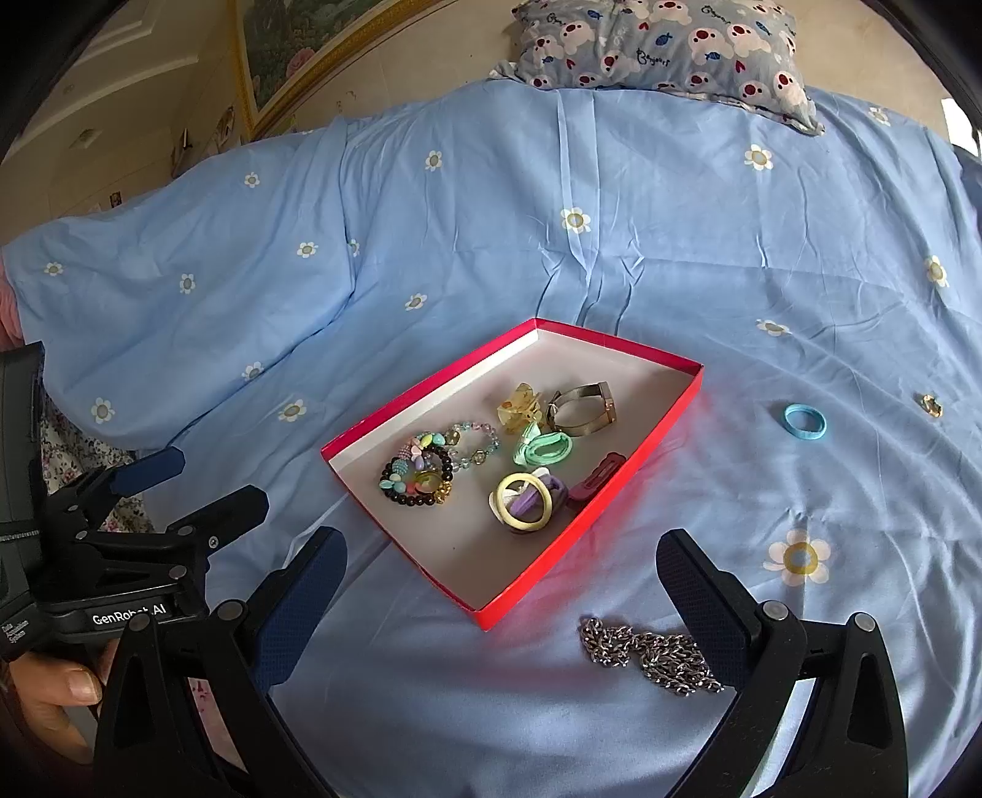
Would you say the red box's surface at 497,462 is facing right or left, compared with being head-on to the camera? left
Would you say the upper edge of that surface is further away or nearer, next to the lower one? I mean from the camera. further away
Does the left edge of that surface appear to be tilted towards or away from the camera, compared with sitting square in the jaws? away
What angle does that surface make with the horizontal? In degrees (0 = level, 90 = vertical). 2 degrees
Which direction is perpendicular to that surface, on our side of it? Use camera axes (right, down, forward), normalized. (-0.19, -0.82, -0.54)
